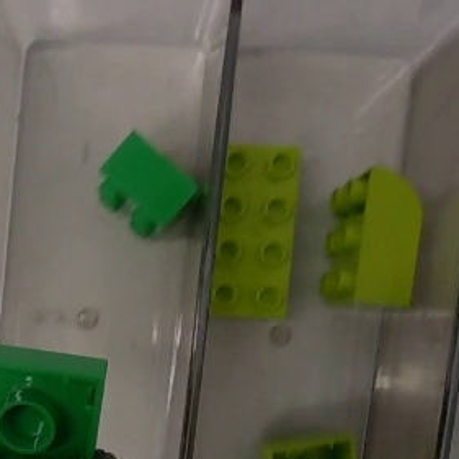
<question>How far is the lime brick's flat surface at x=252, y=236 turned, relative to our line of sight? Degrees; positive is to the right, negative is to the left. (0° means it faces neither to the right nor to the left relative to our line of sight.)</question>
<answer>16</answer>
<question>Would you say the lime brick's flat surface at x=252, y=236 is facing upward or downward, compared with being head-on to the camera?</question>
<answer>up</answer>
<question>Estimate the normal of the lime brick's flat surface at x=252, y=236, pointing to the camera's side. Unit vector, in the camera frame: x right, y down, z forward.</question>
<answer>[0.23, -0.15, -0.96]</answer>
